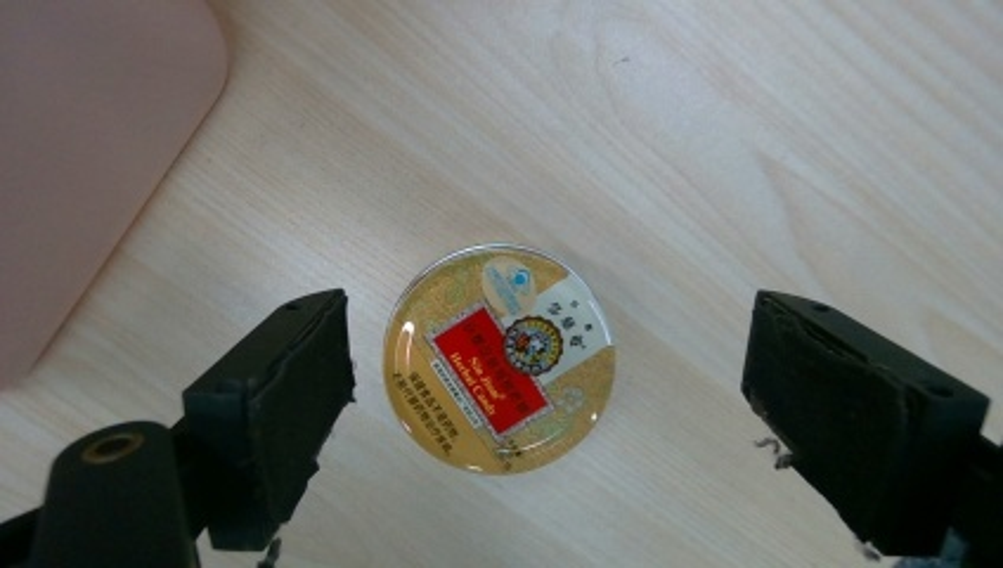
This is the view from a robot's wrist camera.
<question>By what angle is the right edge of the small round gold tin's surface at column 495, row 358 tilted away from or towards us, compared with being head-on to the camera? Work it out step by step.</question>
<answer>Normal (right, down, forward): x=0.07, y=0.12, z=-0.99
Result: 4° away from us.</answer>
